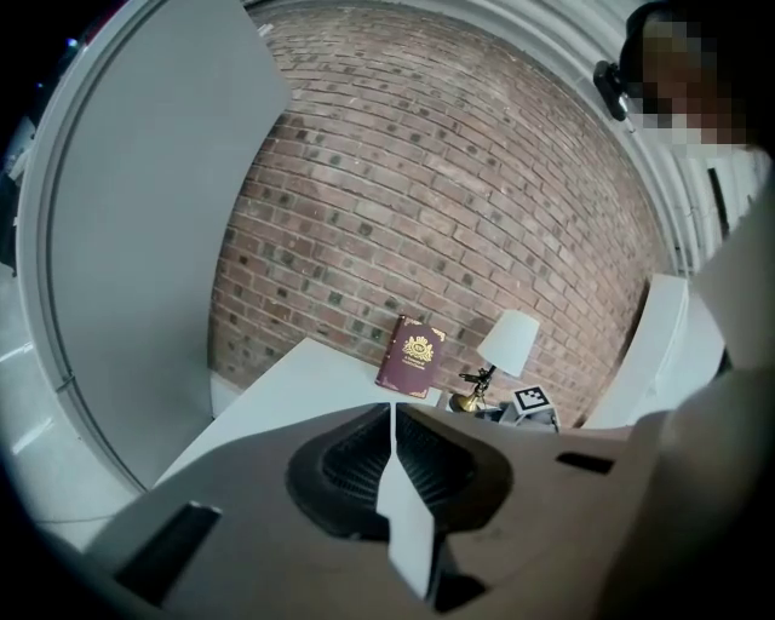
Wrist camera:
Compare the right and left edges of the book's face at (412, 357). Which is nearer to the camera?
left
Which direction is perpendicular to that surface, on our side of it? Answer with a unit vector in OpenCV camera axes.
(0.22, -0.16, -0.96)
